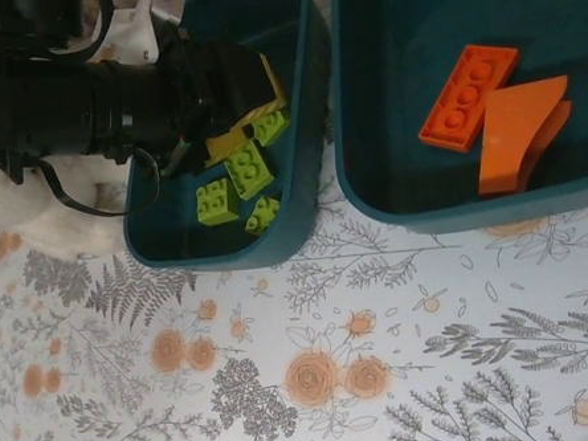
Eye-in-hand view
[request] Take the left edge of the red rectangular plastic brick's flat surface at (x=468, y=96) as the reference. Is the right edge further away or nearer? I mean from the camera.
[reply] Nearer
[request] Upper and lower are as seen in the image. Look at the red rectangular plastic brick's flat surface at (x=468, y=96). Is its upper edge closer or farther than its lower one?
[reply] Farther
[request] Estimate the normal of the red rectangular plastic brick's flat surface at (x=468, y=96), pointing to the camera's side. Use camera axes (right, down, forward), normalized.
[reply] x=-0.53, y=-0.29, z=-0.80
